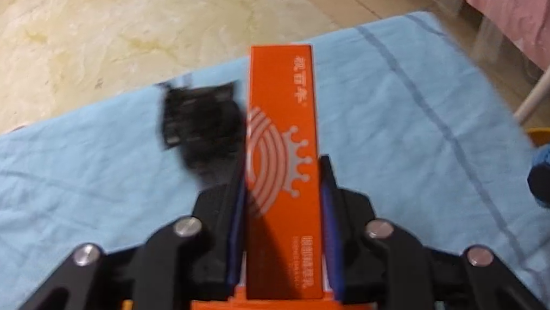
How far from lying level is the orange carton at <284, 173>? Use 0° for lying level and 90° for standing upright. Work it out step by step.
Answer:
Ends: upper <282, 45>; lower <286, 300>
Axis, lower to upper (right, down, forward): [-0.01, -0.96, 0.29]
Up: [-0.01, -0.43, -0.90]
Result: 9 degrees
